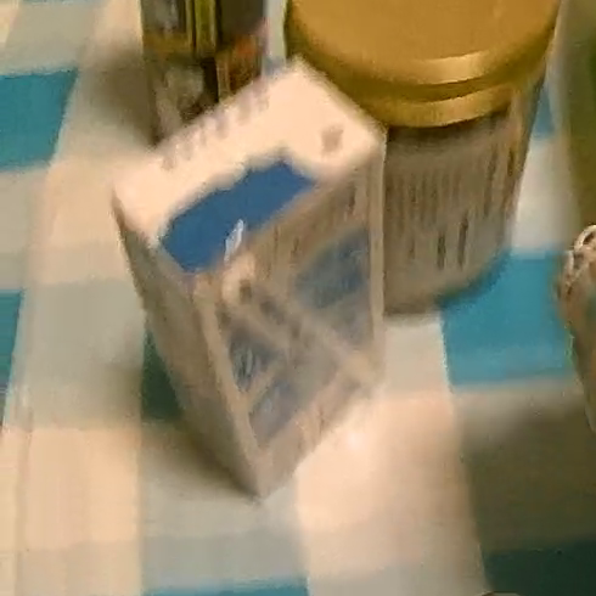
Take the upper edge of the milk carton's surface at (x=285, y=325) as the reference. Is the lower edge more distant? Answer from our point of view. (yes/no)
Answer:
yes
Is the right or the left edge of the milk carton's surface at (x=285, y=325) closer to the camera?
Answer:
left
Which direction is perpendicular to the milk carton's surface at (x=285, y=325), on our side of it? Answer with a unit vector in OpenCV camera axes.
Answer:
x=0.65, y=0.55, z=-0.52
